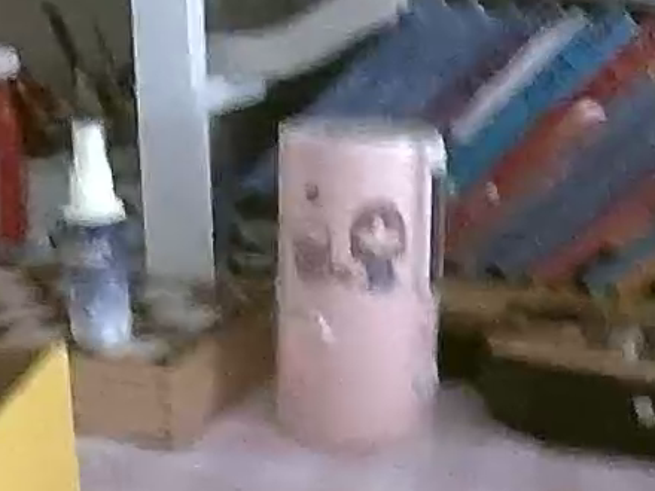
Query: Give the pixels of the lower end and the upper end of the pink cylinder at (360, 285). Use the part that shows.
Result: (356, 451) and (362, 119)
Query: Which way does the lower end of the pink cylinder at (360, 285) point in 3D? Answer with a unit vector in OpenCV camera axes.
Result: (-0.01, 0.98, 0.21)
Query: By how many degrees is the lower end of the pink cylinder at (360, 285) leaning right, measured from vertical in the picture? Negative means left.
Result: -1
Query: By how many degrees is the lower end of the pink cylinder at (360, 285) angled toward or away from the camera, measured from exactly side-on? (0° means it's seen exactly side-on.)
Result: 14 deg away
